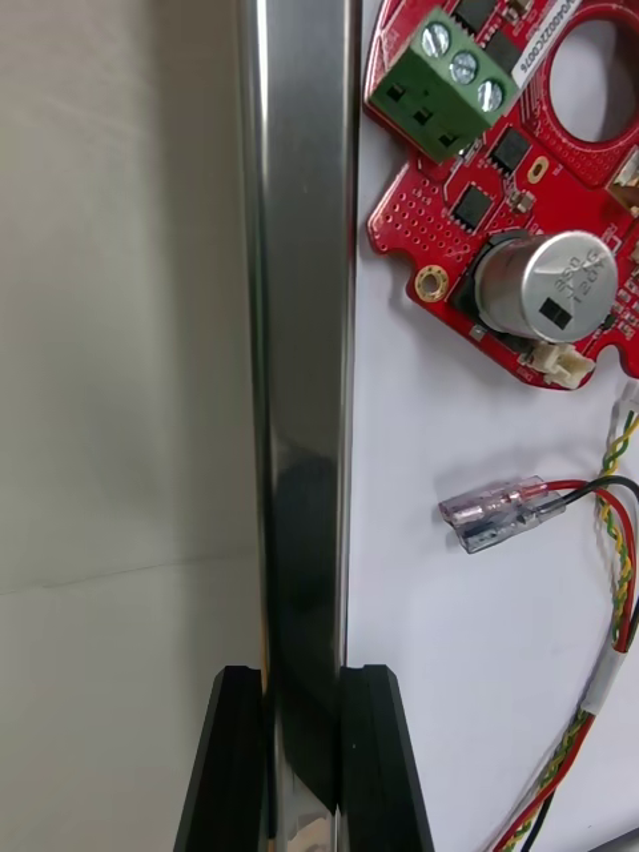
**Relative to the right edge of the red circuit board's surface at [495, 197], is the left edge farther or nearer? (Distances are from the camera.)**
nearer

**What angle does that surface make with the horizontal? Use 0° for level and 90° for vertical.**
2°

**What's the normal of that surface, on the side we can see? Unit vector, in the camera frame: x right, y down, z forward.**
[0.26, 0.32, -0.91]

